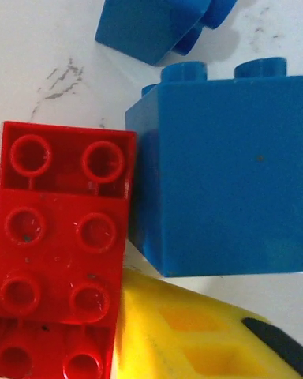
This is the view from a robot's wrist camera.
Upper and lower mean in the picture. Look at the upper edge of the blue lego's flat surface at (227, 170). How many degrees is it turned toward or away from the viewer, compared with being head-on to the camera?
1 deg toward
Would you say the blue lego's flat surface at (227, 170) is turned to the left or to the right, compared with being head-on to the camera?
Right
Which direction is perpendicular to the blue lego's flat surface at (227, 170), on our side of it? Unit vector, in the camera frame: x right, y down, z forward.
(0.27, 0.07, -0.96)
